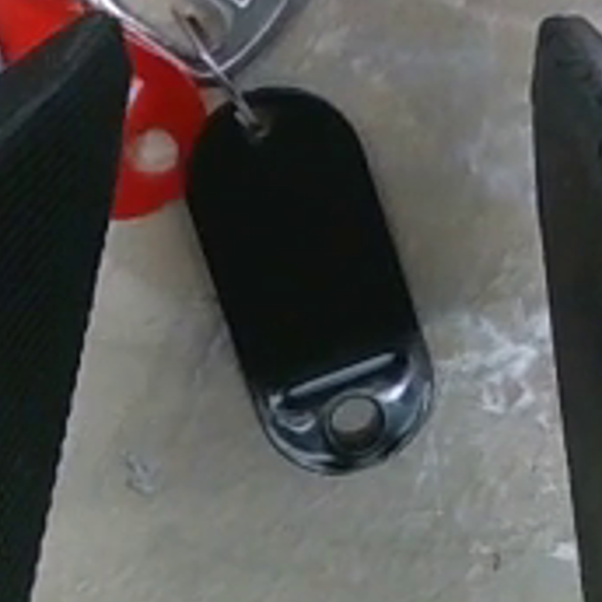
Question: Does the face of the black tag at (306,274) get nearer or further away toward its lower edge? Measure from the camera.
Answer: Further away

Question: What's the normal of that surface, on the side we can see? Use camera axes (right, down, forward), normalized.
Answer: [0.06, 0.32, -0.95]

